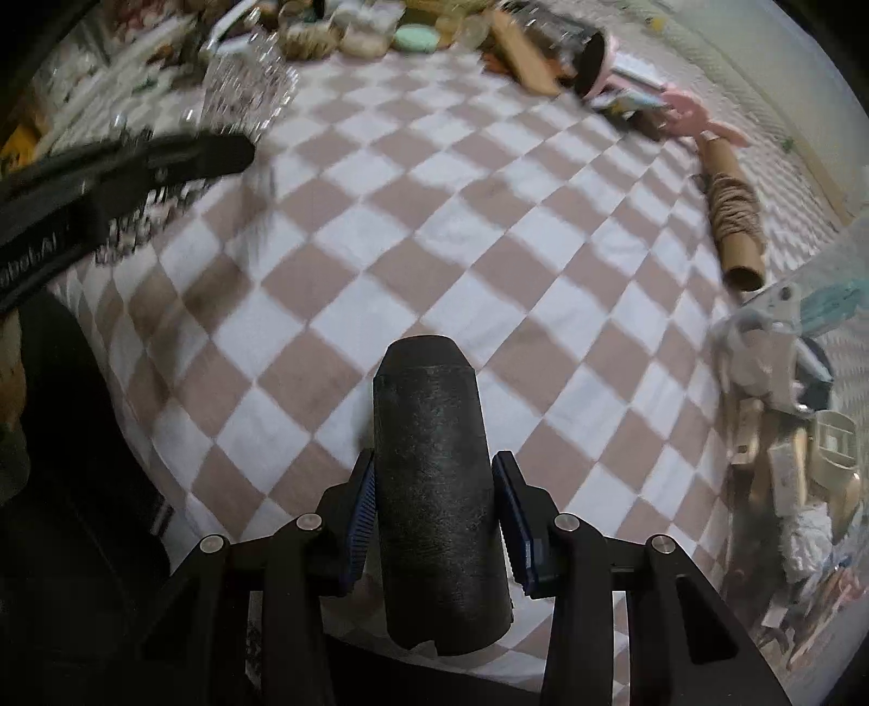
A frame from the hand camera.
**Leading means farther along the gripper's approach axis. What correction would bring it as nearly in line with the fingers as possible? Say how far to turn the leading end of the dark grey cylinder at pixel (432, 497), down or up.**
turn it 54° down

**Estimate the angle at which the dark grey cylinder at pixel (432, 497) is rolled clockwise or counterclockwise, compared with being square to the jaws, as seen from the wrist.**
7° counterclockwise

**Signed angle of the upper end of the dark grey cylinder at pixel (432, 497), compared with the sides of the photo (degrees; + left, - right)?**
6

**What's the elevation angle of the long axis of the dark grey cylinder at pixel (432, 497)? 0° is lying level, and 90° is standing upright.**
9°

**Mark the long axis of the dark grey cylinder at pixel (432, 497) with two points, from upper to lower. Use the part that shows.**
(417, 336) and (449, 655)

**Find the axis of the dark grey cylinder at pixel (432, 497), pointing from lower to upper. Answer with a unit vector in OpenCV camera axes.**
(-0.09, -0.90, 0.42)

